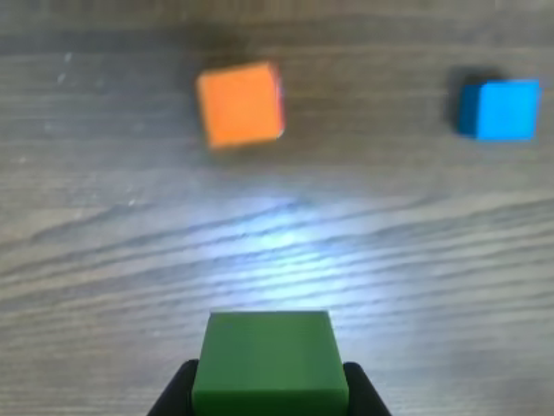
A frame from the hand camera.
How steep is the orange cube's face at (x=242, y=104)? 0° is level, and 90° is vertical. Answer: 5°
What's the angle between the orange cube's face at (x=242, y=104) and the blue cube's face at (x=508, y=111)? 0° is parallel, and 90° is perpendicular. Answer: 6°
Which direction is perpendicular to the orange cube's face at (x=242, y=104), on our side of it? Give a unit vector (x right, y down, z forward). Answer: x=-0.01, y=0.29, z=-0.96
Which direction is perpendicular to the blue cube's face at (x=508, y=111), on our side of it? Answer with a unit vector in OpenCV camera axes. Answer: x=-0.07, y=0.21, z=-0.98
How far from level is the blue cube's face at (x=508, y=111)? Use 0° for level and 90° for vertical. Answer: 2°
